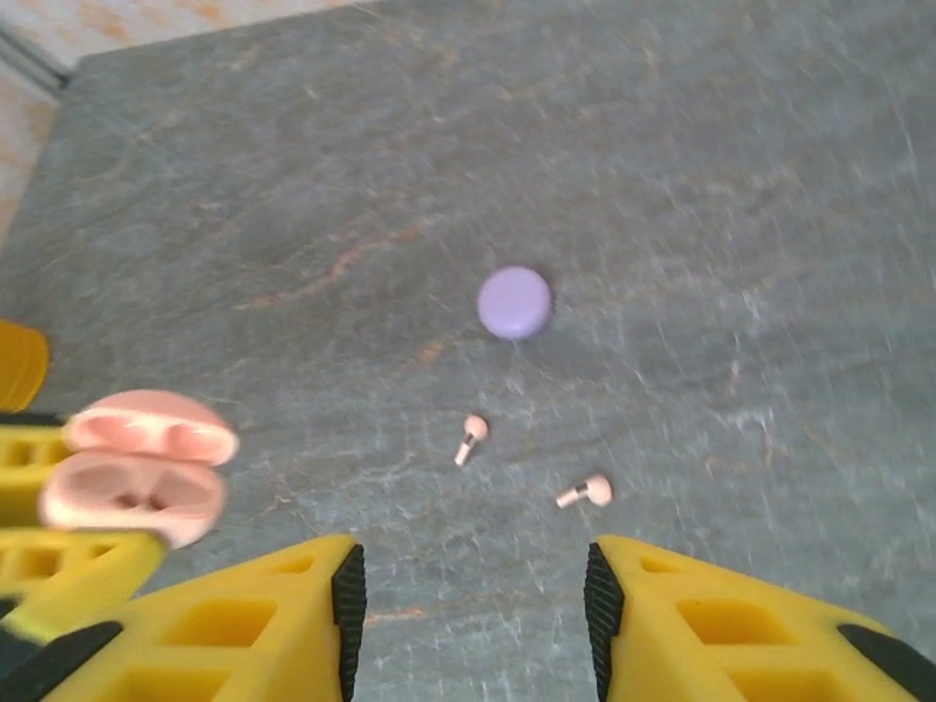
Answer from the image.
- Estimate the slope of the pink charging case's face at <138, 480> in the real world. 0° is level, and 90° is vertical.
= 61 degrees
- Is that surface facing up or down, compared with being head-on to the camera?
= up
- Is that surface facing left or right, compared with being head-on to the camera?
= right
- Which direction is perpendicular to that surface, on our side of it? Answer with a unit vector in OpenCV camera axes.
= x=0.56, y=-0.60, z=-0.57
